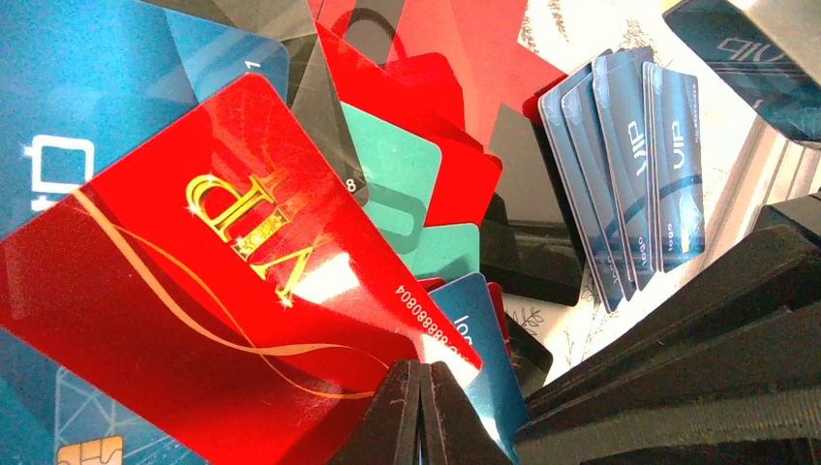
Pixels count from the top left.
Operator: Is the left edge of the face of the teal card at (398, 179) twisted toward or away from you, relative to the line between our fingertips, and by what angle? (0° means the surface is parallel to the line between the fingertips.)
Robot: 38 deg toward
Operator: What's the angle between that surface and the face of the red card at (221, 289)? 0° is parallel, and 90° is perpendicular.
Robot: 7 deg
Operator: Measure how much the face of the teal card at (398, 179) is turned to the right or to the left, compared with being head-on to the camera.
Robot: 35 deg right
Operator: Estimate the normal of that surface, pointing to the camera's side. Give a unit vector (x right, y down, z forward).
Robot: x=0.59, y=0.07, z=-0.80
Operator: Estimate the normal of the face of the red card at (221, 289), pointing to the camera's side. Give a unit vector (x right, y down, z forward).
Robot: x=0.54, y=0.19, z=-0.82
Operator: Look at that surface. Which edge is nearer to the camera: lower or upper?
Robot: Upper
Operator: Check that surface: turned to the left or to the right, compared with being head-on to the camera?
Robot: Right
